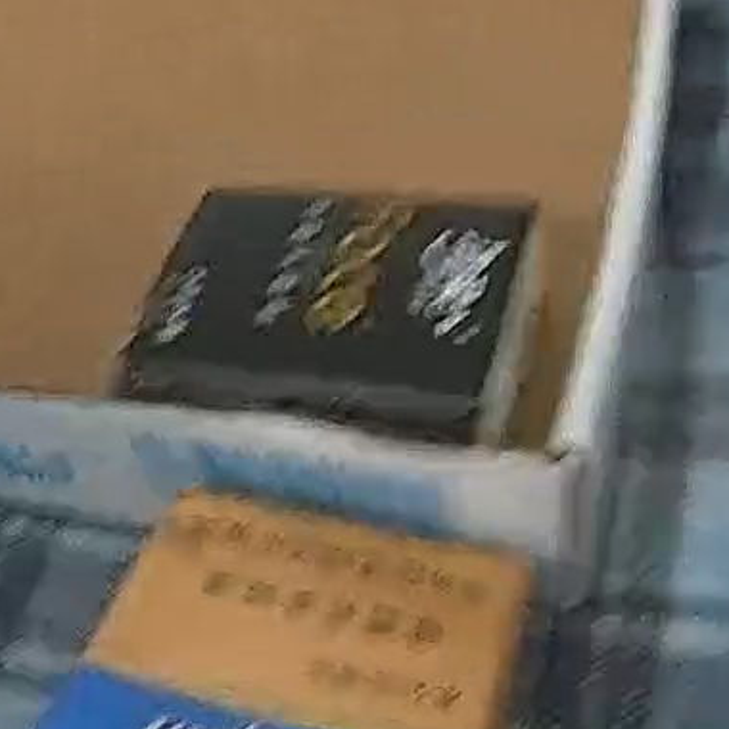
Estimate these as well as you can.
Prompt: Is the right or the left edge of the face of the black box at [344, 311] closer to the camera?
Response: right

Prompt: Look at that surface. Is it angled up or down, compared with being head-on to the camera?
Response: up

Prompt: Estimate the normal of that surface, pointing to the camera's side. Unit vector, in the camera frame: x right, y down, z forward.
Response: x=-0.16, y=-0.62, z=-0.77

